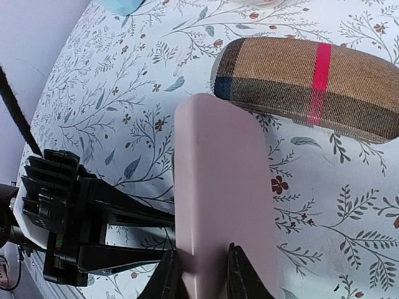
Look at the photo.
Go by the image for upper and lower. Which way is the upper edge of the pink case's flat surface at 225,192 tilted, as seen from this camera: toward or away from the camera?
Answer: away
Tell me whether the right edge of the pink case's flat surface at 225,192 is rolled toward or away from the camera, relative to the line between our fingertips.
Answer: away
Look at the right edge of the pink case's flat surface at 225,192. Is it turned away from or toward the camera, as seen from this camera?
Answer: away
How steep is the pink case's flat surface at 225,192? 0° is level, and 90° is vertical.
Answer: 74 deg
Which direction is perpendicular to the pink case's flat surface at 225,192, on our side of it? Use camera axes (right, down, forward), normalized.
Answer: [0.72, -0.23, -0.66]
